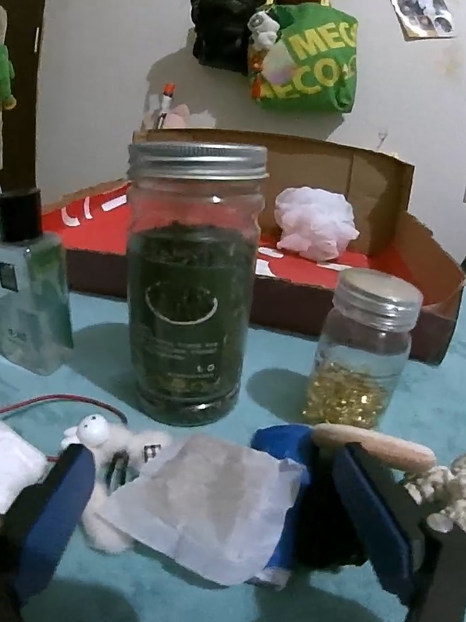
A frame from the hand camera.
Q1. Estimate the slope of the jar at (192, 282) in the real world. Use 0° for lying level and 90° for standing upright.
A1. 88°.

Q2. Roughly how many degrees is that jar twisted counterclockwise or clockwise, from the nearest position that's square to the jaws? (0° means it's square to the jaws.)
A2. 3° clockwise.

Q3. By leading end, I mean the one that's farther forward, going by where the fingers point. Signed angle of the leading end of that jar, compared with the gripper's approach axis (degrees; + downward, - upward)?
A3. 74

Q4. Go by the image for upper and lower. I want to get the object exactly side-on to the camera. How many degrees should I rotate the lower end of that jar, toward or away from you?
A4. Turn it 24° toward me.

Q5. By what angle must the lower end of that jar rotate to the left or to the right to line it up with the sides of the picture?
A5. Turn it 2° to the right.

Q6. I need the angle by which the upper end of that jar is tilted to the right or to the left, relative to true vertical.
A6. 1° to the left.

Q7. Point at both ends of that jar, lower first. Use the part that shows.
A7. (187, 425) and (198, 141)

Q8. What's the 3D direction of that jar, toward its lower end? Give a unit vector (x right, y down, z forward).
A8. [-0.08, 0.91, 0.41]

